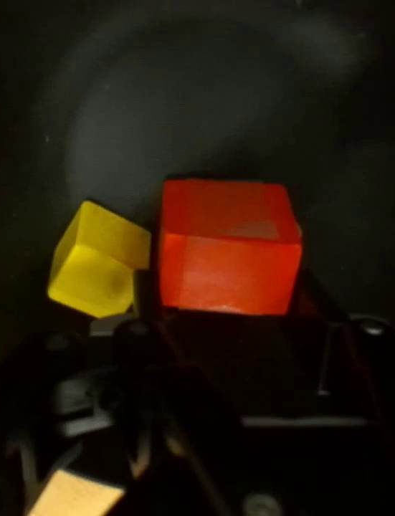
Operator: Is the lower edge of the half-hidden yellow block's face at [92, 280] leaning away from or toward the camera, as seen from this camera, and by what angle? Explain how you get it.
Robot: Normal (right, down, forward): (0.16, 0.37, -0.92)
Result: Away by 24°.
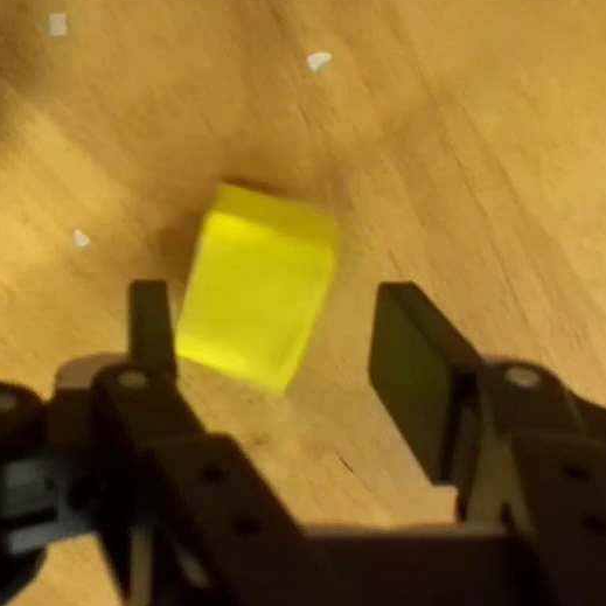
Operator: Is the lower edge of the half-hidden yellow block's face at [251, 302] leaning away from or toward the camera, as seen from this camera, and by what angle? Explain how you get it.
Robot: Normal (right, down, forward): (-0.01, 0.38, -0.92)
Result: Away by 22°.
